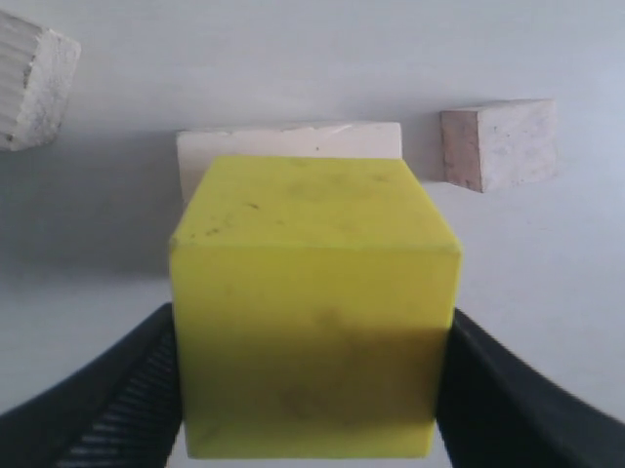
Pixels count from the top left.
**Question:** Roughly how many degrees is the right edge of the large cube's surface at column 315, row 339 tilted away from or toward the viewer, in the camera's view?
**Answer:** 3° away from the viewer

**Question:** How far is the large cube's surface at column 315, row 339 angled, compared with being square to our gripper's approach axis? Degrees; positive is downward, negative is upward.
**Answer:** 1

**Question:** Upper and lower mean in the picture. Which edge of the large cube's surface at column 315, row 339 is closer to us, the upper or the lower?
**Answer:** the upper edge

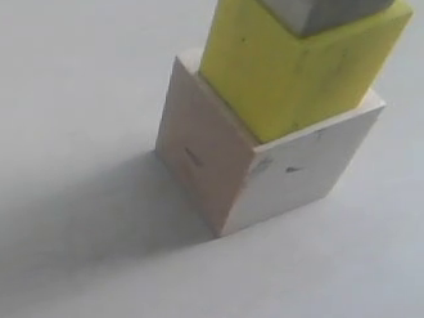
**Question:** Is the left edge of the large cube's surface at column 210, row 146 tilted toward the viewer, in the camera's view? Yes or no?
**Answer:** no

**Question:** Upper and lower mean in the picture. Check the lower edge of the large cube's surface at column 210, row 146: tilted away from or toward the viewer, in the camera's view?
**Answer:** away from the viewer

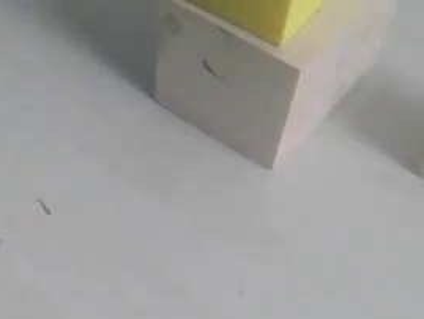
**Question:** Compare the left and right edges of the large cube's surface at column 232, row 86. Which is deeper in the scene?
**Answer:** the left edge

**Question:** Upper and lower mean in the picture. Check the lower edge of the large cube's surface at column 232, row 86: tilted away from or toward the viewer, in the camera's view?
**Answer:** away from the viewer

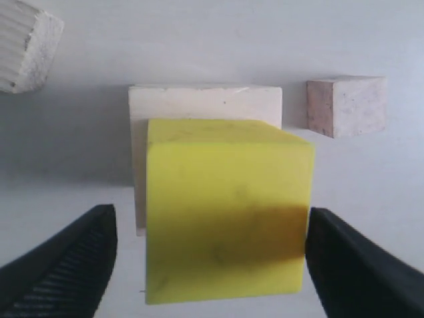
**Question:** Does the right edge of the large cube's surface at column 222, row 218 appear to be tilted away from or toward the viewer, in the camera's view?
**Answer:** away from the viewer

